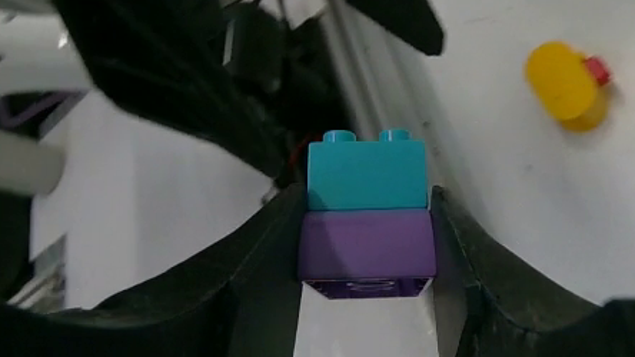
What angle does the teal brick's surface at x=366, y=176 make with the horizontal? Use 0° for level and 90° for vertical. 34 deg.
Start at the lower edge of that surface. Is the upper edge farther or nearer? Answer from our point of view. Farther.
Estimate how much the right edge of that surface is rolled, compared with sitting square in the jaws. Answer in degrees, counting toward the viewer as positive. 0
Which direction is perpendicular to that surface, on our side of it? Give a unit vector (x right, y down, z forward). [-0.13, -0.37, -0.92]
